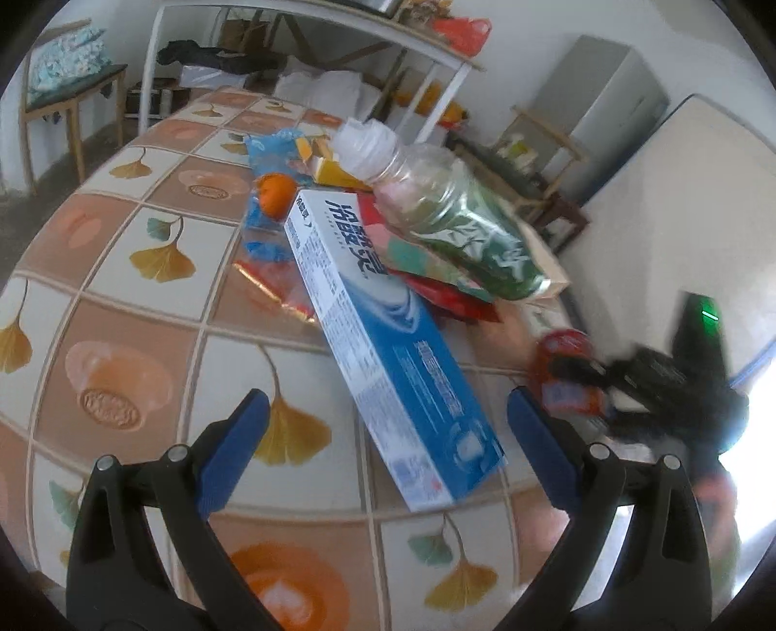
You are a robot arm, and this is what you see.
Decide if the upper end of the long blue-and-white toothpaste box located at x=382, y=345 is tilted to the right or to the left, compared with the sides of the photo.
Left
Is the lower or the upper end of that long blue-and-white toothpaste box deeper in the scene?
Upper
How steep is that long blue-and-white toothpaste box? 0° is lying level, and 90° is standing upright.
2°
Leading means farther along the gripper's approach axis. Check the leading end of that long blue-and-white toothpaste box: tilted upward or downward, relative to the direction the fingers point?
Up
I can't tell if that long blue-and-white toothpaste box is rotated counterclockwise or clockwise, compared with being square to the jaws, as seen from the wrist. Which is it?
CCW
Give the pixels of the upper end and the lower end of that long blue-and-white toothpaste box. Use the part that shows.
x=304, y=189 and x=464, y=498
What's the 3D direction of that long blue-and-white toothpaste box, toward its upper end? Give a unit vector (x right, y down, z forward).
[-0.45, -0.82, 0.36]
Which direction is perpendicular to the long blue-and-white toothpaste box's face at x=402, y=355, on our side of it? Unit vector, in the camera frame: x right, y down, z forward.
[0.45, -0.55, -0.70]
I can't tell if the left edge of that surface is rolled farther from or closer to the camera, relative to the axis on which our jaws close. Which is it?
Closer
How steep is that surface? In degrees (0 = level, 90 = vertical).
3°
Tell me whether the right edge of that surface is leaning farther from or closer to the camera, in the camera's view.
Farther
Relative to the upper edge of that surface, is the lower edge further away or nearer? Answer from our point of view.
Nearer
